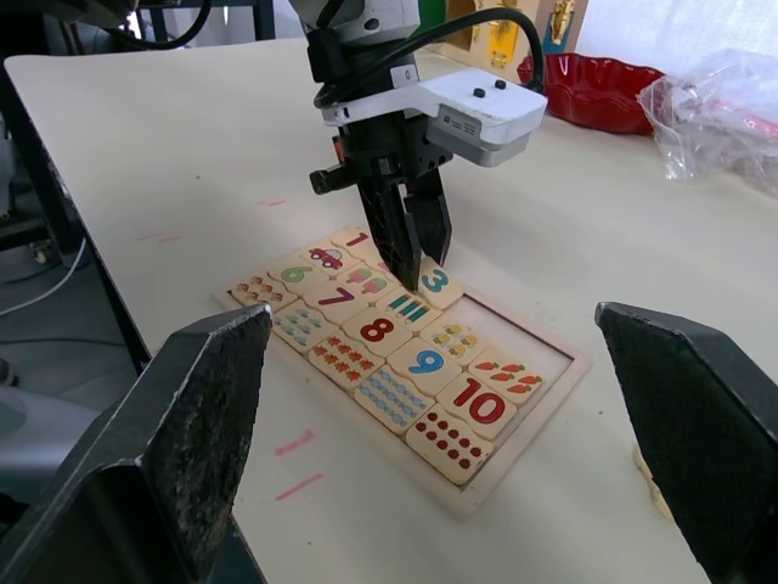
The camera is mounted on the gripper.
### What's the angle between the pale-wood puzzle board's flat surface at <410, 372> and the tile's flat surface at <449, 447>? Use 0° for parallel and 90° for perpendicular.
1°.

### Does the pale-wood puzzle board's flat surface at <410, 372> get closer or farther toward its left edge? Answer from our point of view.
Closer.

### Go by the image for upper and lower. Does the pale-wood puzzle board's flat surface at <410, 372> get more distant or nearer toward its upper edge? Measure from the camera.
More distant.

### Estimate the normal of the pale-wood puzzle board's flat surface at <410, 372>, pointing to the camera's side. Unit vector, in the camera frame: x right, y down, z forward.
x=0.08, y=-0.78, z=-0.63

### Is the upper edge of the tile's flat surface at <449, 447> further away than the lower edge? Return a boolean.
True

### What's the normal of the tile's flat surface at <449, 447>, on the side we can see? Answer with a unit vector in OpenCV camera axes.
x=0.07, y=-0.77, z=-0.64

